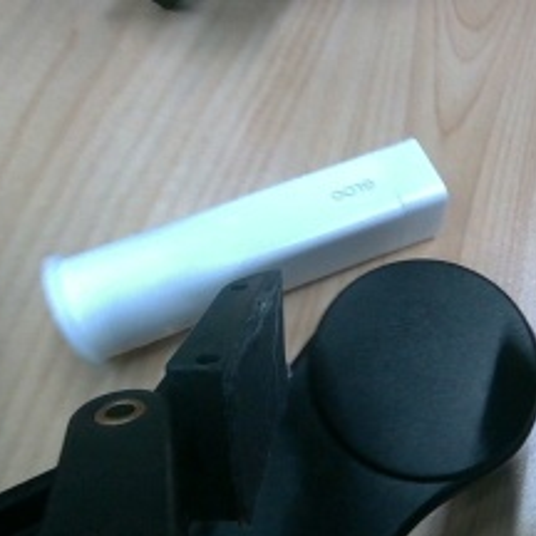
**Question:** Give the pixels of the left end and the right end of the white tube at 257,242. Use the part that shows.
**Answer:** 51,315 and 442,178

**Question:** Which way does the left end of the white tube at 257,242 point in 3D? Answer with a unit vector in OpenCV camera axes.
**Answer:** (-0.94, 0.35, -0.05)

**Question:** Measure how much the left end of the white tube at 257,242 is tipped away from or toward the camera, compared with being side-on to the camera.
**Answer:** toward by 3 degrees

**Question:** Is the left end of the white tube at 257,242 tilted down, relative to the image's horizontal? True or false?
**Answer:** true

